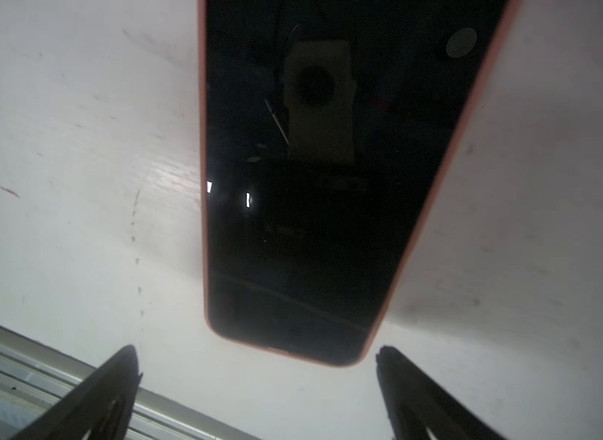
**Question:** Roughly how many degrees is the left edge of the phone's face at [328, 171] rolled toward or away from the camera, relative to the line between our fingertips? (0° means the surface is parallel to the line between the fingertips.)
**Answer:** 10 deg away from the camera

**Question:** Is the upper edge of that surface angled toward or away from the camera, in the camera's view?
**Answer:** toward the camera

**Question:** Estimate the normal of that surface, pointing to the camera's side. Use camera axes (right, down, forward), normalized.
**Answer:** x=-0.01, y=0.44, z=-0.90

